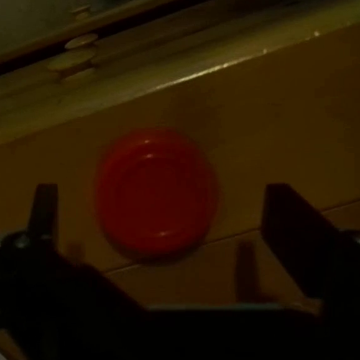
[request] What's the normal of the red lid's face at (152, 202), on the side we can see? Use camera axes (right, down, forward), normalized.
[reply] [0.20, 0.43, -0.88]
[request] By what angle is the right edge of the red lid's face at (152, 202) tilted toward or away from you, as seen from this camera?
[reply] 9 deg away from me.
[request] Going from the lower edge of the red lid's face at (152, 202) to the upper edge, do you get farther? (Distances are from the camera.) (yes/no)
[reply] No.
